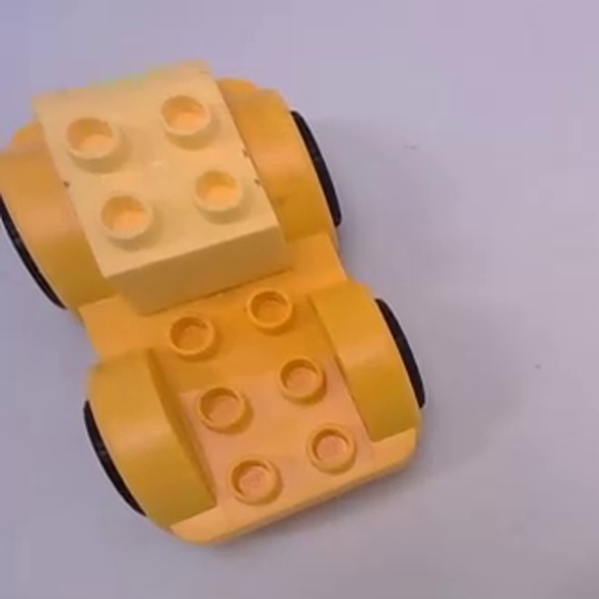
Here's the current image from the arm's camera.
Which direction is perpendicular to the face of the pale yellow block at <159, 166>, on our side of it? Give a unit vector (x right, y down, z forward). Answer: [-0.09, -0.36, -0.93]
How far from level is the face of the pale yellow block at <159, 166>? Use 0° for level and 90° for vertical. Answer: 2 degrees
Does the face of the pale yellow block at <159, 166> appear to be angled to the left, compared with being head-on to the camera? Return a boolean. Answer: True
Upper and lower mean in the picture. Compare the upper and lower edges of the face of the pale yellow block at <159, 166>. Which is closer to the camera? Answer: Lower
